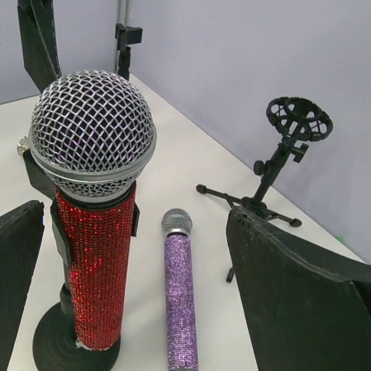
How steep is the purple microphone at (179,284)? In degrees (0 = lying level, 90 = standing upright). 4°
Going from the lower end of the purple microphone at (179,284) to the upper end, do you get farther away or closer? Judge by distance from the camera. farther away
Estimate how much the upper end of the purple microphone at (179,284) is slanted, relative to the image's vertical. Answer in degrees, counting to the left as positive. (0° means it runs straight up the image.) 3
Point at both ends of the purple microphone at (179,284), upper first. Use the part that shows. (175,209) and (182,370)
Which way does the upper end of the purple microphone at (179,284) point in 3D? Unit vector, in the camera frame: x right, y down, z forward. x=-0.06, y=-0.76, z=0.64
